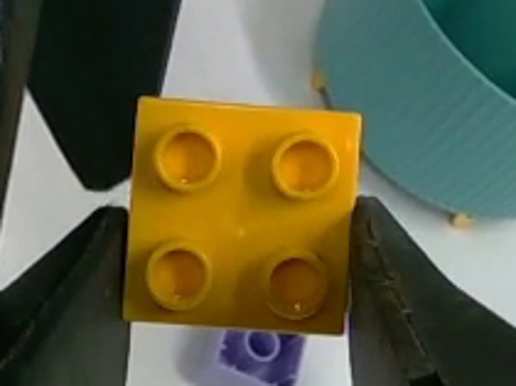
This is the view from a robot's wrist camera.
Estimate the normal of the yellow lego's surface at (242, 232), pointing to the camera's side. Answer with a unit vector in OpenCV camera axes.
[0.05, 0.12, -0.99]

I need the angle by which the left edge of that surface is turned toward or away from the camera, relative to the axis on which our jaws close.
Toward by 4 deg.

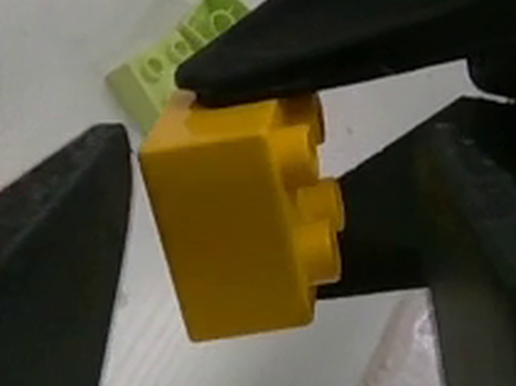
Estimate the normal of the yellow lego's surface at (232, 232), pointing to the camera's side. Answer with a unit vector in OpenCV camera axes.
[-0.12, 0.46, -0.88]

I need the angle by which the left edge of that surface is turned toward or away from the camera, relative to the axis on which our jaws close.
Away by 5 deg.

